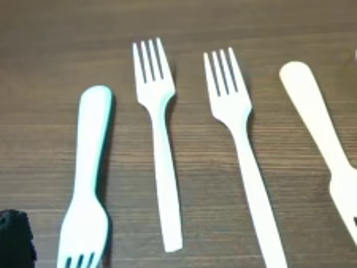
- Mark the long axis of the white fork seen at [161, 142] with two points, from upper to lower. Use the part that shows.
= [149, 39] and [174, 251]
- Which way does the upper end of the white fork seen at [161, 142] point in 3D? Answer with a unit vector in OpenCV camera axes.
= [-0.12, -0.71, 0.70]
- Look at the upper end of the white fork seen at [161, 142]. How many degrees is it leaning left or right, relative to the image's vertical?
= 7° left.
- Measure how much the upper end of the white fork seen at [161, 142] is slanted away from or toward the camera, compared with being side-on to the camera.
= 46° away from the camera.
